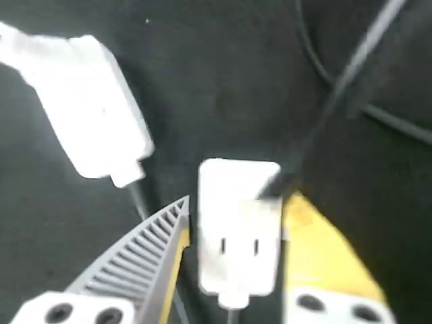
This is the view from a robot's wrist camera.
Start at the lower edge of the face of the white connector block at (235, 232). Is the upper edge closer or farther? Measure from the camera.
closer

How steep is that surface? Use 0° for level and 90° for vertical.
6 degrees

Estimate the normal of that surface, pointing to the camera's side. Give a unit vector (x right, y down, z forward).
[-0.02, 0.11, -0.99]

